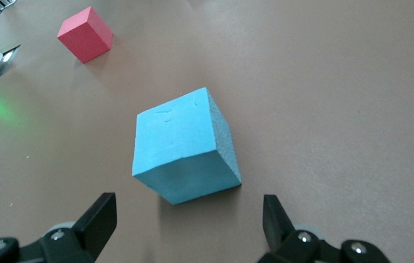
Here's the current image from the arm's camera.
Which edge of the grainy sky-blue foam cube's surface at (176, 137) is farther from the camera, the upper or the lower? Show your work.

Normal (right, down, forward): [-0.36, -0.52, -0.77]
Result: Upper

